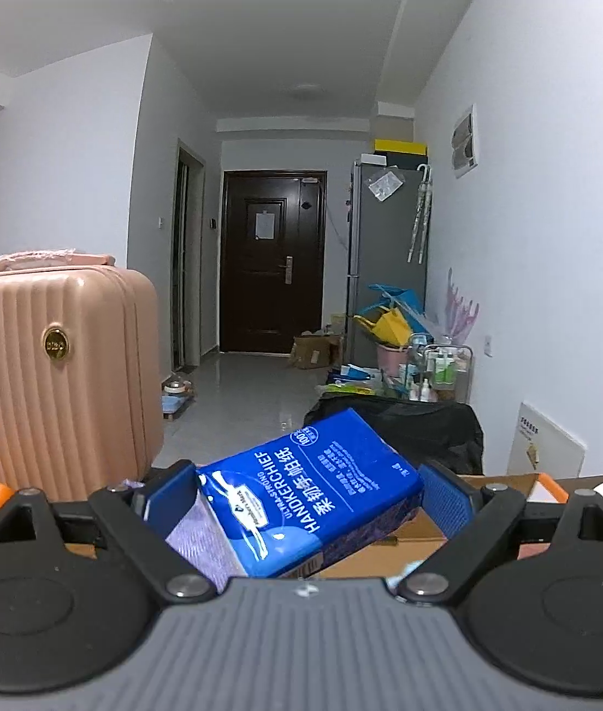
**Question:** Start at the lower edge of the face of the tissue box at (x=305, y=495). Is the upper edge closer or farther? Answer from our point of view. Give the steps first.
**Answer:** Normal (right, down, forward): x=-0.03, y=-0.81, z=-0.59
Result: Farther

